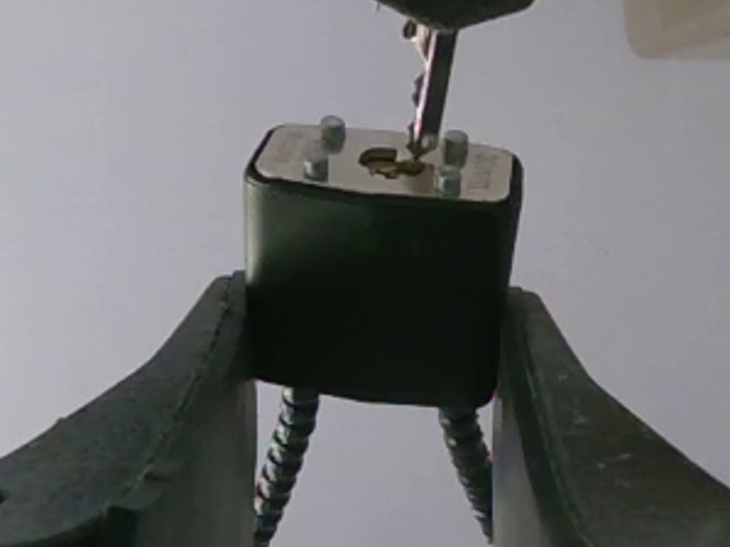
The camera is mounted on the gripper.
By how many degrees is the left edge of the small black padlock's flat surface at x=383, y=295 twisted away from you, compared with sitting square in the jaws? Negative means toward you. 5
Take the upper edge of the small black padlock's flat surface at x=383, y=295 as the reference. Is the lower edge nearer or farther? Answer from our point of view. Farther
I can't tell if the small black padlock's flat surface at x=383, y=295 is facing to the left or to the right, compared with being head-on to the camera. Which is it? To the left
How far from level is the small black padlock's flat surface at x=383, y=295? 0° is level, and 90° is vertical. 77 degrees
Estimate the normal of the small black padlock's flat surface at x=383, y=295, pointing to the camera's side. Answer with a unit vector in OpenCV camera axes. x=-0.16, y=0.43, z=-0.89
